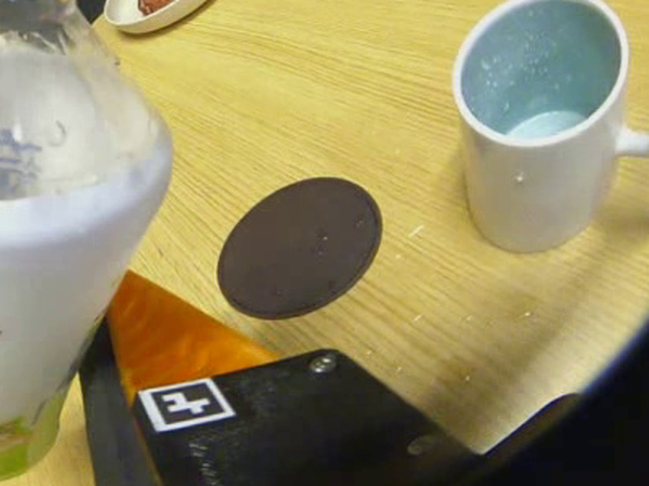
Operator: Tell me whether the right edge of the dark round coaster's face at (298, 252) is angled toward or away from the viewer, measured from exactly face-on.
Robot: Toward.
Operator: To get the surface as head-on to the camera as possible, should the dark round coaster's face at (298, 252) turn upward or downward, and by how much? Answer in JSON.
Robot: {"turn": "down", "degrees": 27}
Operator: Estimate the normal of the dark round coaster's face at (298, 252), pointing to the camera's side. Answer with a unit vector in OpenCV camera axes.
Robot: x=-0.28, y=-0.45, z=-0.85
